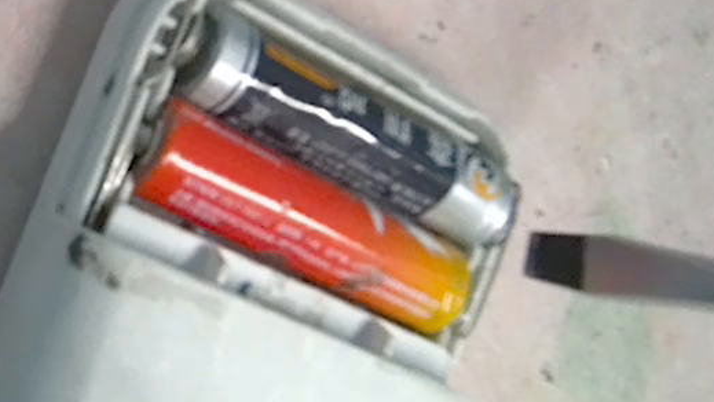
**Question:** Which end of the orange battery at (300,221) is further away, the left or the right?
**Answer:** right

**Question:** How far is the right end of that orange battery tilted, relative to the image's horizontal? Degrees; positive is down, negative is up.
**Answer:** 27

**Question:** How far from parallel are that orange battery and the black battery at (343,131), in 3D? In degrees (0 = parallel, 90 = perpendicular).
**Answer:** 2 degrees

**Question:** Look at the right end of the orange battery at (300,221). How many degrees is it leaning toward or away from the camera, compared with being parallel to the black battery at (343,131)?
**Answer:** away by 2 degrees

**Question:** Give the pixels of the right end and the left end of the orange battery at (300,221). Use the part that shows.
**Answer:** (465,306) and (151,145)

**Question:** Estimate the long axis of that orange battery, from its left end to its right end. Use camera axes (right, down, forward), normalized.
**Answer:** x=0.71, y=0.37, z=0.60

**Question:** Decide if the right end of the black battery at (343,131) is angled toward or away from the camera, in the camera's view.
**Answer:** away

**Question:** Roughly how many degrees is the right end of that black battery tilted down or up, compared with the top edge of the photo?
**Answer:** down by 28 degrees

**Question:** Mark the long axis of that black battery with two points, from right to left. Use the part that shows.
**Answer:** (512,223) and (190,48)

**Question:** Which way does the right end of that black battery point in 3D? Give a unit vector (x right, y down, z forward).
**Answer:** x=0.73, y=0.36, z=0.58

